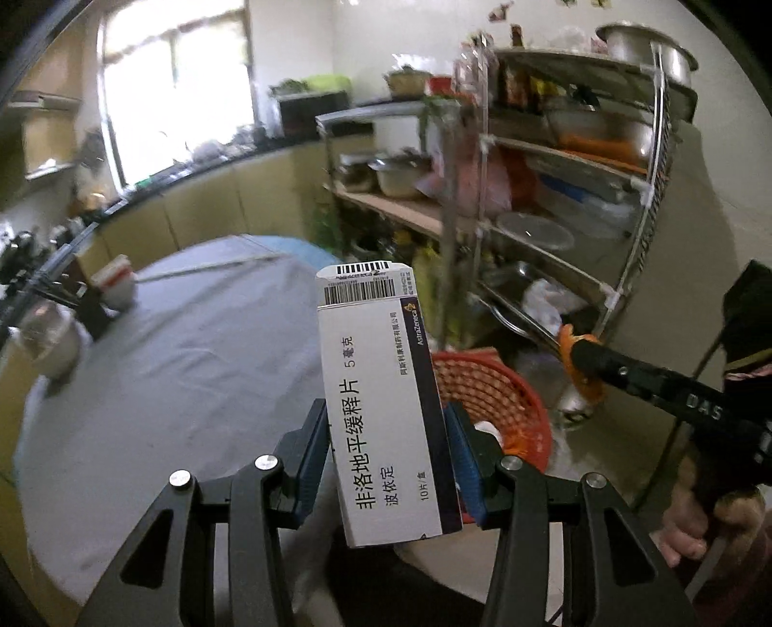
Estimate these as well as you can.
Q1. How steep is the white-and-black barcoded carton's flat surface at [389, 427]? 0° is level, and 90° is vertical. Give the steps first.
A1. Normal (right, down, forward): (0.00, -0.45, -0.89)
Up: (-0.12, -0.77, -0.62)
Result: 26 degrees

